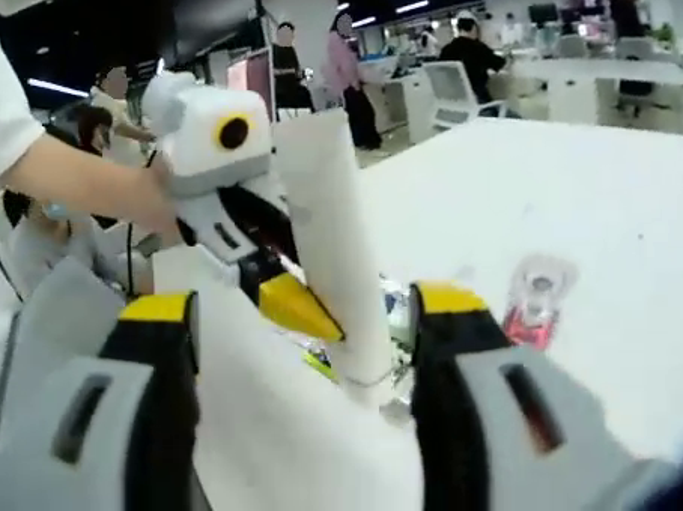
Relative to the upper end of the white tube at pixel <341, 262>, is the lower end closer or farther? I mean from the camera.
Farther

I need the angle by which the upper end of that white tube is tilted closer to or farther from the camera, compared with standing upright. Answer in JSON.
{"direction": "farther", "degrees": 13}

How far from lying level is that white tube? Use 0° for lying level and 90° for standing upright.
77 degrees

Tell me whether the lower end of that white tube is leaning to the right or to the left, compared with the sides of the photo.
Right

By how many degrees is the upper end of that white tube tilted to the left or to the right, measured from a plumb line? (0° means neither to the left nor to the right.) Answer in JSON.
{"direction": "left", "degrees": 2}

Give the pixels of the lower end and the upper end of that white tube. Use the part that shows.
<377, 405> and <302, 116>

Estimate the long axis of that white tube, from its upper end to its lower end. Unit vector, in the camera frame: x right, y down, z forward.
[0.23, 0.90, 0.37]

